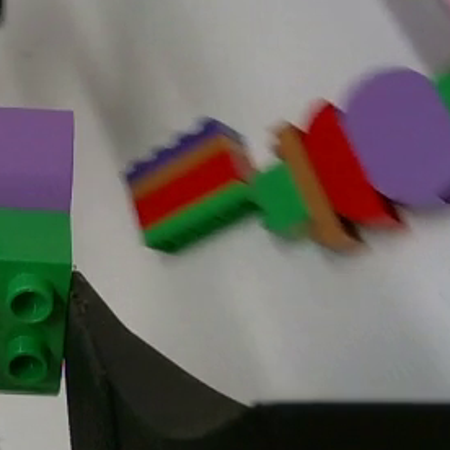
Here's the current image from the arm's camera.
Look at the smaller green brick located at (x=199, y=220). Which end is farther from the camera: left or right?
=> The left end.
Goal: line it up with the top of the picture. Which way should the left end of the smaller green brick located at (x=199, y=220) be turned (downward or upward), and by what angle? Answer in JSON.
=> {"turn": "up", "degrees": 26}
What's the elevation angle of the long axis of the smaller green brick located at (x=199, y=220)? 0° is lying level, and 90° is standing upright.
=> 2°.
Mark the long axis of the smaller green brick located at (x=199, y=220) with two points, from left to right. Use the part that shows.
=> (x=147, y=246) and (x=252, y=194)
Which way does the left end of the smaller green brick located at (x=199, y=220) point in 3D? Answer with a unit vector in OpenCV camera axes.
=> x=-0.84, y=0.42, z=0.34
